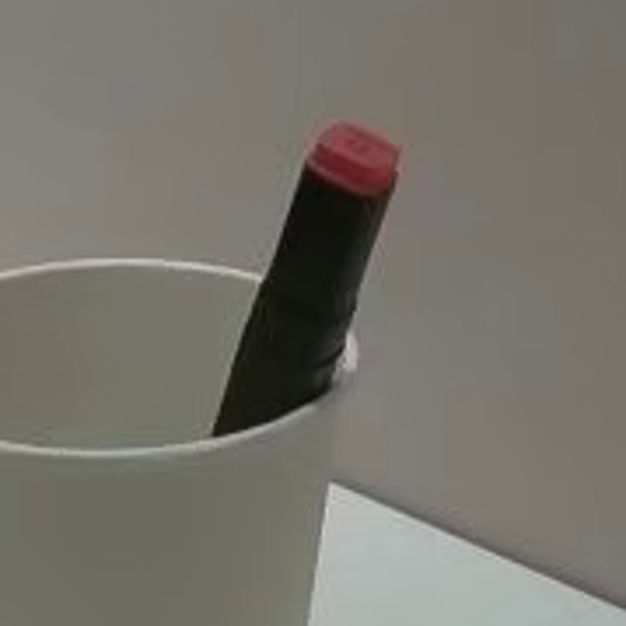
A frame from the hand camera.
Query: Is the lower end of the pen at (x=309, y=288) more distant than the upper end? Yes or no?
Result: Yes.
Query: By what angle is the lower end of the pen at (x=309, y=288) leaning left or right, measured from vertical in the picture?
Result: Left by 22 deg.
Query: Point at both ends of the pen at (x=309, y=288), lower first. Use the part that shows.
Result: (x=247, y=444) and (x=372, y=131)
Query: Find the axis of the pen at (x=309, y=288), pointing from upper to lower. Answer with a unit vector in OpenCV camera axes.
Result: (-0.33, 0.82, 0.47)
